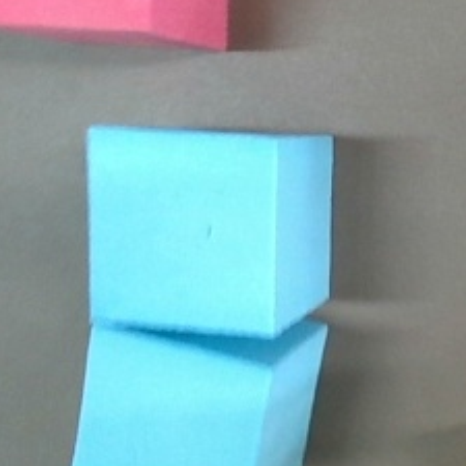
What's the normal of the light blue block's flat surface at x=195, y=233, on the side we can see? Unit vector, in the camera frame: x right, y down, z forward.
x=-0.38, y=0.12, z=-0.92
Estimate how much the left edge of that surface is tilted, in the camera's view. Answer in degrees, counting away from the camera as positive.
25
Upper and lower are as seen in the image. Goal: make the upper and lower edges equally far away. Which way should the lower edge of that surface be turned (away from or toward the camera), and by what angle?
turn it 8° toward the camera
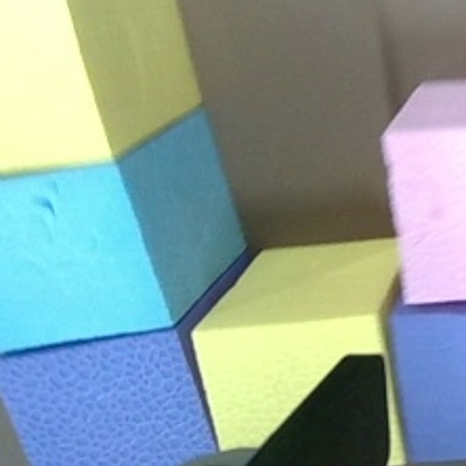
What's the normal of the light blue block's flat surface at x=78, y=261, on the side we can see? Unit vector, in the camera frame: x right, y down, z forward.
x=-0.31, y=0.36, z=-0.88
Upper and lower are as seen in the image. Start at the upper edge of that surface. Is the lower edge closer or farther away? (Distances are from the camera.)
farther away
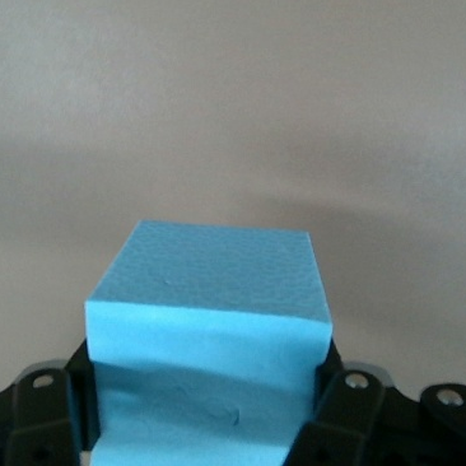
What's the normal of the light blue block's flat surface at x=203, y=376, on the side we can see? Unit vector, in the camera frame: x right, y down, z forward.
x=-0.04, y=0.40, z=-0.92
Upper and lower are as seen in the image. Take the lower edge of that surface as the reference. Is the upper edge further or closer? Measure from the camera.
closer
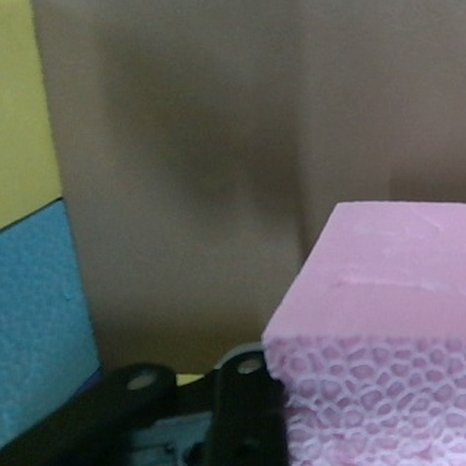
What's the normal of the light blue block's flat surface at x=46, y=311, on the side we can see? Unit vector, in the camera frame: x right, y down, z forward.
x=0.91, y=0.03, z=-0.41
